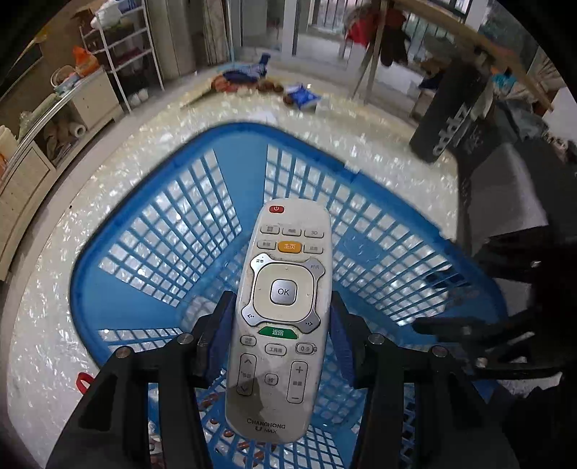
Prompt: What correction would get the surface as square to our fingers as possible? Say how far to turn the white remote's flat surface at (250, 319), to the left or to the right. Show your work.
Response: Normal (right, down, forward): (0.01, -0.44, -0.90)
Fingers: (-0.03, -0.24, 0.97)
Result: Turn it right by 2 degrees

